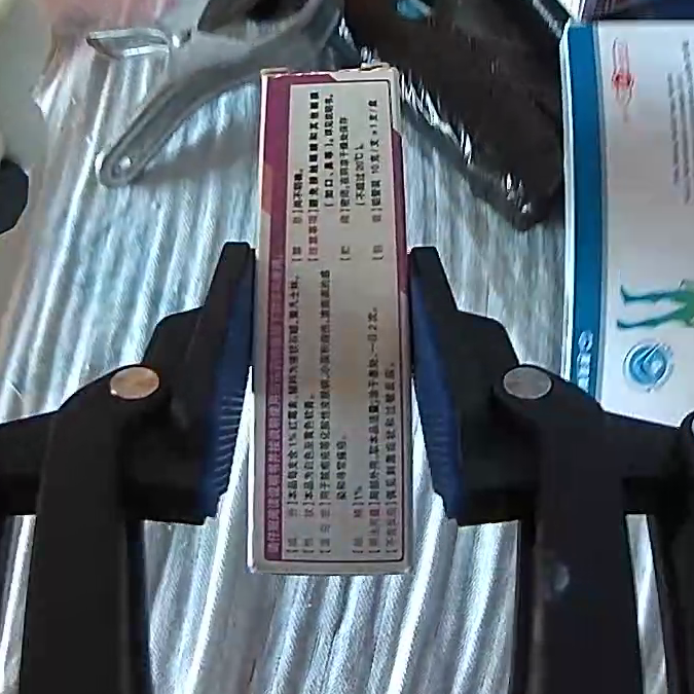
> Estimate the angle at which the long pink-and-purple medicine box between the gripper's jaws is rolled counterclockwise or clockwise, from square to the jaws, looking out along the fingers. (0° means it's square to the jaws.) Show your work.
Ends: upper (339,67); lower (323,576)
Axis, lower to upper (right, down, forward): x=0.03, y=-1.00, z=0.03
Fingers: x=-0.03, y=-0.60, z=0.80
Result: 2 degrees CW
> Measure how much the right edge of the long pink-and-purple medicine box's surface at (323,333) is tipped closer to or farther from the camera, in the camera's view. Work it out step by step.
Normal (right, down, forward): x=-0.08, y=-0.03, z=-1.00
Result: 7 degrees closer
